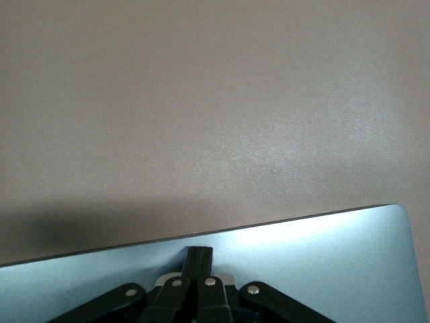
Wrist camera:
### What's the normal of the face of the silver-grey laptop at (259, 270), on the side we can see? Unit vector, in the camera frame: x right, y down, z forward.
[0.12, -0.12, -0.99]

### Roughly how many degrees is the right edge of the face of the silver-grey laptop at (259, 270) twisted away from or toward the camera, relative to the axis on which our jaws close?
8° away from the camera.

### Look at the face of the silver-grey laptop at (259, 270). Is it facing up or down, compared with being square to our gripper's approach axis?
Up.

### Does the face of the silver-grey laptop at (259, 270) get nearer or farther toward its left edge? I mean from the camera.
Nearer.

